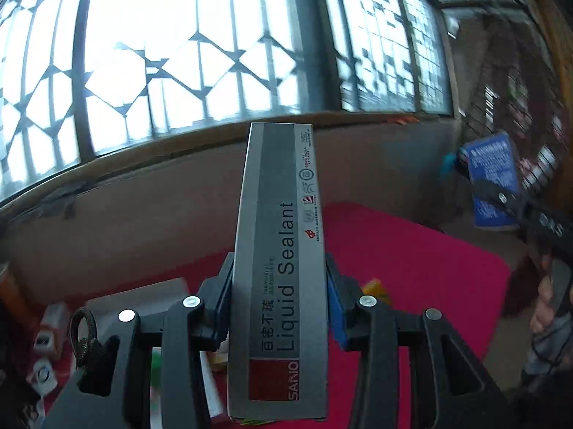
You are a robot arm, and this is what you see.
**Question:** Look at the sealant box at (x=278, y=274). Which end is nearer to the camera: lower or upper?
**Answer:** the lower end

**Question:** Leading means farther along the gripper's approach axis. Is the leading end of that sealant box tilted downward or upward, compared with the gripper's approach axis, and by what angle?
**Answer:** upward by 40 degrees

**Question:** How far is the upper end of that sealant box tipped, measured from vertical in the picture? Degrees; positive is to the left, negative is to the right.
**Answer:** -1

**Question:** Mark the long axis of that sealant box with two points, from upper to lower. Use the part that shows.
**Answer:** (x=281, y=123) and (x=276, y=422)

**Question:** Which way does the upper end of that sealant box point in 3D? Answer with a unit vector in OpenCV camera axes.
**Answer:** (0.00, -0.86, 0.52)

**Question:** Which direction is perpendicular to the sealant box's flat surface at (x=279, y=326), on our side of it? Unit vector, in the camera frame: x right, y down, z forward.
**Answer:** (0.03, -0.56, -0.83)

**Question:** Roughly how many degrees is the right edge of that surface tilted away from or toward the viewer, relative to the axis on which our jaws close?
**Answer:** 0 degrees

